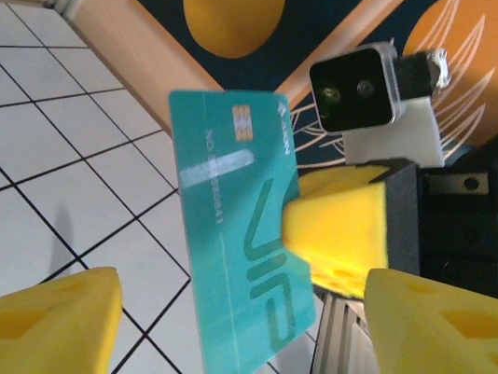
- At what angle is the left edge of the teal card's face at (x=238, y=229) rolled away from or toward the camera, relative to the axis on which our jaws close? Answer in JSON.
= {"direction": "toward", "degrees": 46}
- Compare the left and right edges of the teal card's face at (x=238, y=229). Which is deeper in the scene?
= the right edge
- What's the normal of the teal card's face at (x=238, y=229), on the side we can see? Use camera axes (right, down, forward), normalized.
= x=0.74, y=-0.01, z=-0.68
